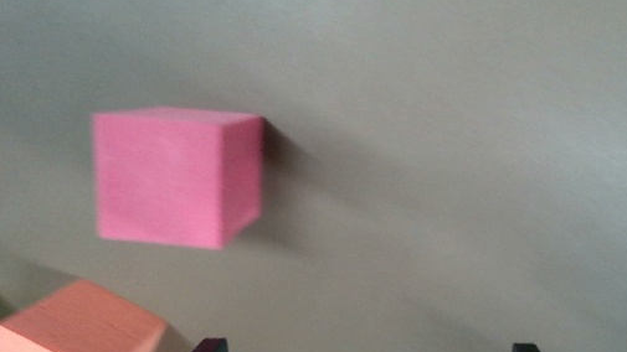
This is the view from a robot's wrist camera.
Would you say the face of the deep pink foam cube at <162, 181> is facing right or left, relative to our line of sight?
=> left
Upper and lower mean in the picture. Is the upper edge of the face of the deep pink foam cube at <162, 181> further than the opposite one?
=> no
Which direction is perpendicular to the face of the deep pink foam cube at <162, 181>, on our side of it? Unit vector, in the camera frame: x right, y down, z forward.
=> [-0.20, 0.20, -0.96]
